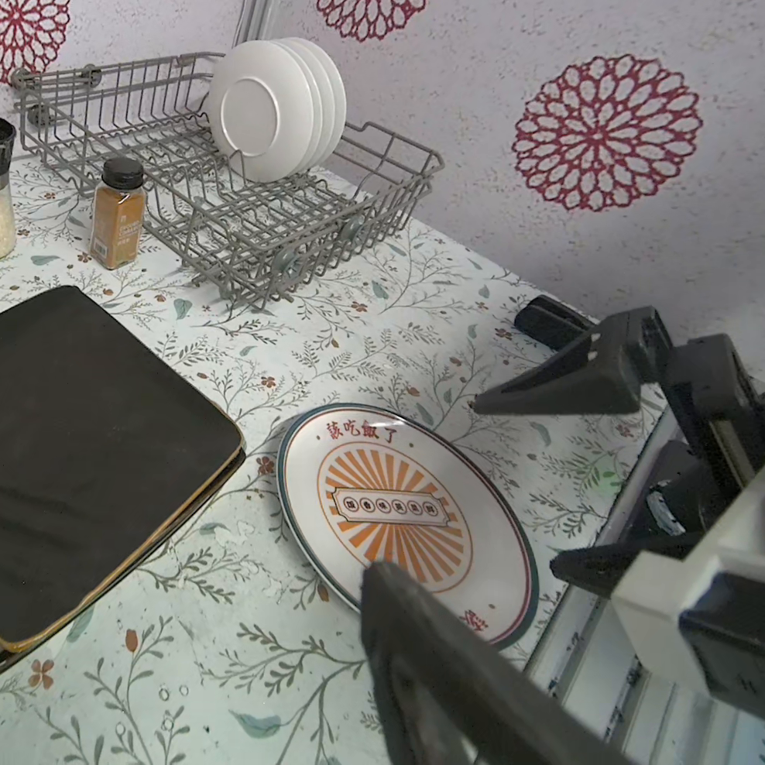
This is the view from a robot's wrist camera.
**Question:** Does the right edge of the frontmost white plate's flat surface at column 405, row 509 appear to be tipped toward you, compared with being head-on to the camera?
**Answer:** No

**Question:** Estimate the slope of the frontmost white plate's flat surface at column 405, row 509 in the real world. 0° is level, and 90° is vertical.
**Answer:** 1°

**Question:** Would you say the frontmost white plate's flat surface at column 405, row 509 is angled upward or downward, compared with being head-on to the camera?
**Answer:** Up

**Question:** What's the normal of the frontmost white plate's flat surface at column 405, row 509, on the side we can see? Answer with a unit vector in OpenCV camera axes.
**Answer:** [0.41, -0.68, -0.61]

